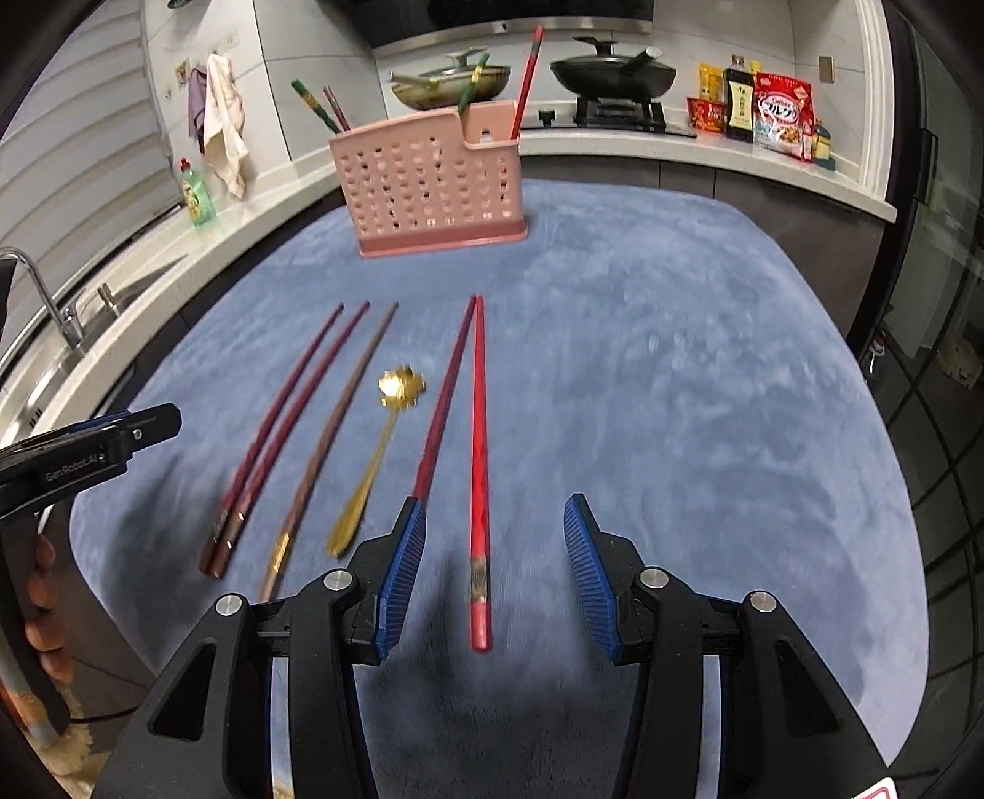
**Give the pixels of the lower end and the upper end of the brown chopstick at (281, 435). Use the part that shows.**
(214, 576) and (368, 302)

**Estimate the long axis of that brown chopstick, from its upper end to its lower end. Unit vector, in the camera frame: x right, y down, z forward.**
[-0.18, 0.73, -0.66]

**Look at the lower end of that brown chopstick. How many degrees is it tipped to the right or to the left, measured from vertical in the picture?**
left by 29 deg

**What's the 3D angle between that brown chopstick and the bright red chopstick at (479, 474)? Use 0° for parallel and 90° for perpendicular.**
12 deg

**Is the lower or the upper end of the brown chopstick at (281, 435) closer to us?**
lower

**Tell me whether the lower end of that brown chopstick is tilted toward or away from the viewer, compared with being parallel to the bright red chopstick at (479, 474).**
away

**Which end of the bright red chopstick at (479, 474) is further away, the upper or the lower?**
upper

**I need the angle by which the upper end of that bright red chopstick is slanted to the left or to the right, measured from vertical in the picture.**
0 deg

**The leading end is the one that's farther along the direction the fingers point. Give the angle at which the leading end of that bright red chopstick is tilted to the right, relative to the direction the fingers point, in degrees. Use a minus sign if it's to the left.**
-2

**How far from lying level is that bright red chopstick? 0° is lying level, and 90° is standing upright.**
1 deg

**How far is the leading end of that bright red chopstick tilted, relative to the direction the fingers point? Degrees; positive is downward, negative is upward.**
-33

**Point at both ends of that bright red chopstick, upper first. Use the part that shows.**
(480, 295) and (481, 651)

